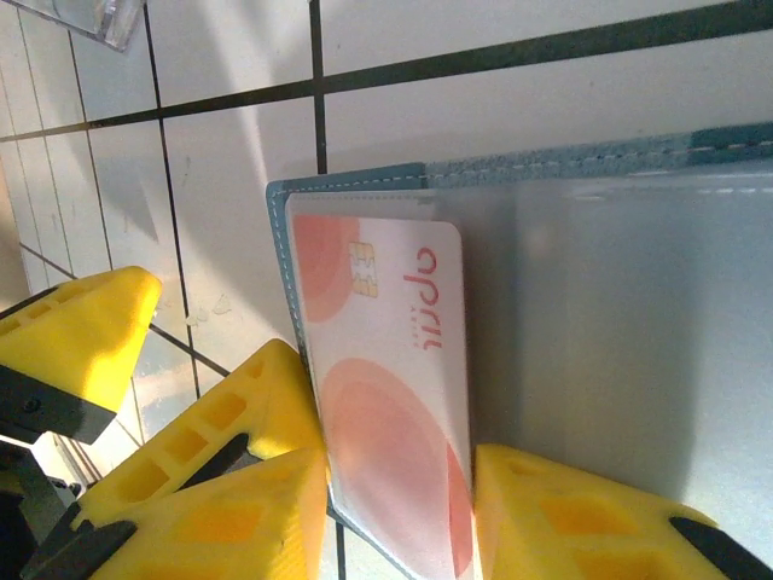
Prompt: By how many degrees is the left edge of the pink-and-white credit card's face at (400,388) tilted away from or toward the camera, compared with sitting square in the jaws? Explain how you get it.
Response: Normal (right, down, forward): (-0.72, 0.24, -0.66)
Line between the fingertips: (1.00, -0.02, -0.01)
Result: 45° away from the camera

